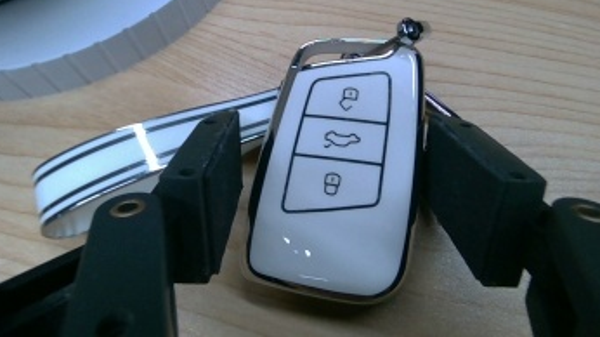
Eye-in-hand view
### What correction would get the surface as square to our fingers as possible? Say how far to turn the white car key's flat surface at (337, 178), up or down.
turn it 32 degrees down

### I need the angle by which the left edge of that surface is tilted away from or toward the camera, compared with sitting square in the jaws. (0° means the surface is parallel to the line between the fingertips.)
6 degrees away

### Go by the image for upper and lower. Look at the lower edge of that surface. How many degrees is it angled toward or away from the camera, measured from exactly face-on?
6 degrees toward

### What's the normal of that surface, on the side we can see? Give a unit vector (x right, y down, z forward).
(-0.09, -0.13, -0.99)

